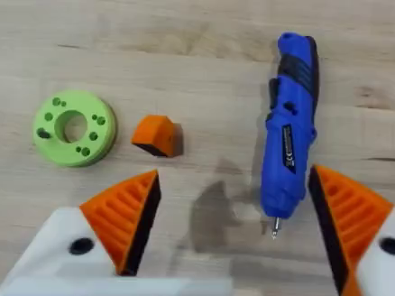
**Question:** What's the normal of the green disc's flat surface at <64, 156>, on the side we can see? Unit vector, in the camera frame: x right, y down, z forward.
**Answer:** (-0.11, -0.17, -0.98)

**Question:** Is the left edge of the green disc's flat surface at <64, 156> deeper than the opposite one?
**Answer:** Yes.

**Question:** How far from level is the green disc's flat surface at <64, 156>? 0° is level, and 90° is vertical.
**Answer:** 0 degrees.

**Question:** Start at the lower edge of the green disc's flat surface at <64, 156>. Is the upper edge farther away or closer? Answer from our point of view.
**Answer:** Farther away.

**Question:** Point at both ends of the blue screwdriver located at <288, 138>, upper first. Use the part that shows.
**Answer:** <304, 33> and <274, 238>

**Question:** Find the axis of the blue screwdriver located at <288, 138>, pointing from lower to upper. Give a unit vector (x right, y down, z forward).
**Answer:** (0.19, -0.96, 0.20)

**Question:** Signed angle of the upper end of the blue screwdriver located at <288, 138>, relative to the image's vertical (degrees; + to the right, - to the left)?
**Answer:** 8

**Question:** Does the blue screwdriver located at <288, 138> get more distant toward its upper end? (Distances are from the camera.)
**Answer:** Yes.

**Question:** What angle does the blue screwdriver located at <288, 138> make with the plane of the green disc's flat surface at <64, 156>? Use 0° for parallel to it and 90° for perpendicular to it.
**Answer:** 3 degrees.

